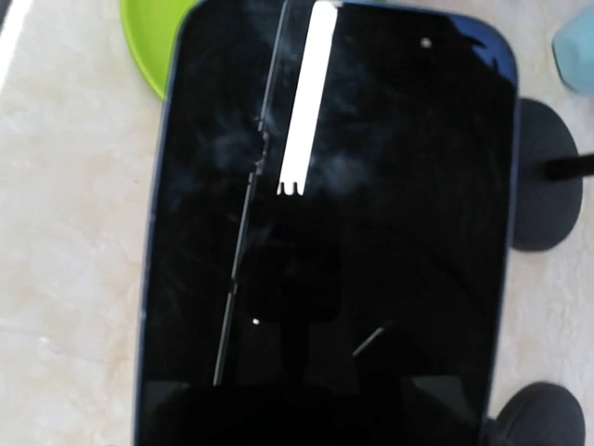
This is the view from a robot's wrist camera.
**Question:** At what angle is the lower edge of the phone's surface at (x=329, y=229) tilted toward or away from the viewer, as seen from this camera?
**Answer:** 1 degree toward

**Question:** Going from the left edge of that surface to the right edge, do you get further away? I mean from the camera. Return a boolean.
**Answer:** true

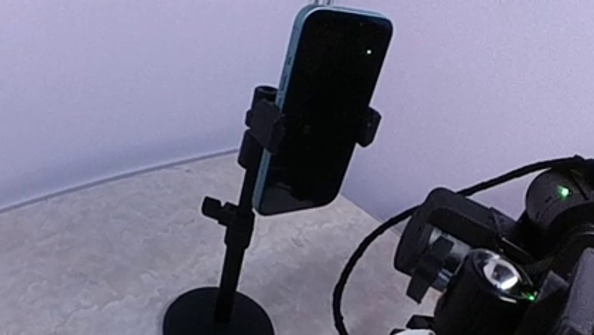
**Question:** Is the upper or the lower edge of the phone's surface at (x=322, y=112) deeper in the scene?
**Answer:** lower

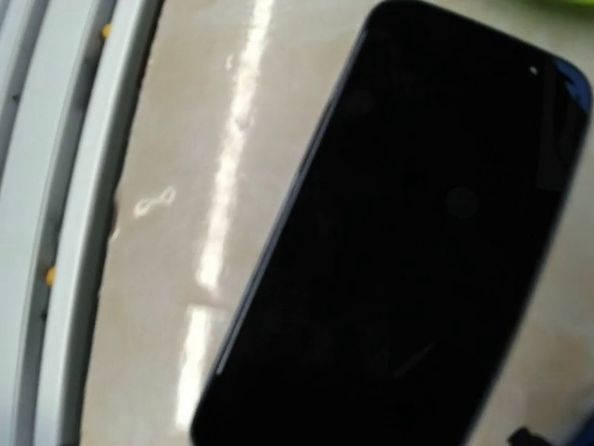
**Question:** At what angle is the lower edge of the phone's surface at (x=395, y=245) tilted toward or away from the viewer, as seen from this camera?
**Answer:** 2 degrees toward

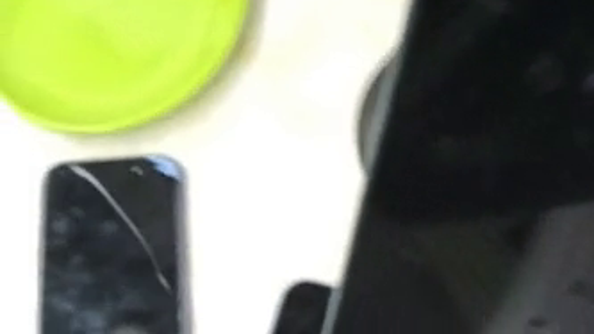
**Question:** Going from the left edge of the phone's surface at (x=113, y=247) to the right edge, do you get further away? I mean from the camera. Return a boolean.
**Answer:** false

